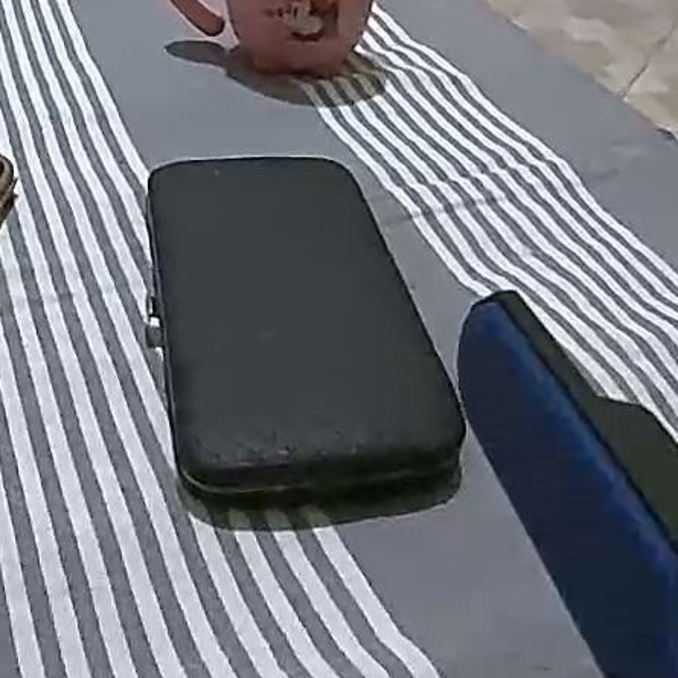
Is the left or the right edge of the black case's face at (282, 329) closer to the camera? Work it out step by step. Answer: Normal (right, down, forward): [0.14, -0.74, -0.66]
Result: Left
